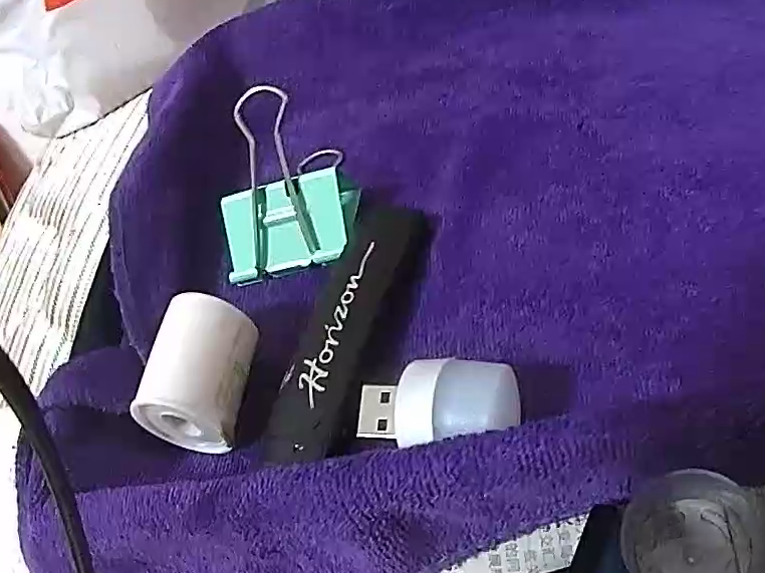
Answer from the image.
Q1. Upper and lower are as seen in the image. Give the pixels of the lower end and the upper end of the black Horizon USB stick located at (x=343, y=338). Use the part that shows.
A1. (x=293, y=476) and (x=404, y=203)

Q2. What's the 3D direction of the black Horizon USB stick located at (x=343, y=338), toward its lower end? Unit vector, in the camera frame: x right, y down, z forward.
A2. (-0.35, 0.79, -0.51)

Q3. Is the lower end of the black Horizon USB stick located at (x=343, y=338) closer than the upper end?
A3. yep

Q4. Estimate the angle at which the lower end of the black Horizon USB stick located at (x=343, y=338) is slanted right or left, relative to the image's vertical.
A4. left by 22°

